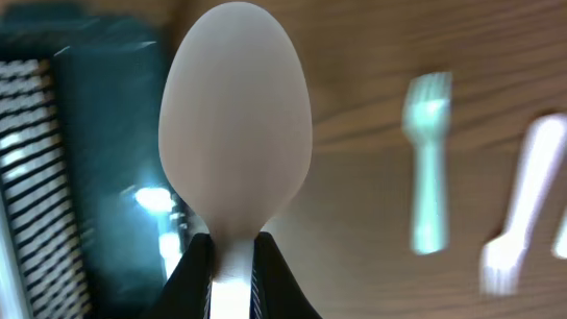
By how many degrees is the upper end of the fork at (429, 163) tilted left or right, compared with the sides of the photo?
2 degrees left

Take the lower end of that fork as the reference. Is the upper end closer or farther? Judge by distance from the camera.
Closer

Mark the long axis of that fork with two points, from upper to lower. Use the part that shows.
(425, 74) and (432, 255)

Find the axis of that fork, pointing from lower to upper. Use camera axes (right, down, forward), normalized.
(-0.13, -0.94, -0.32)

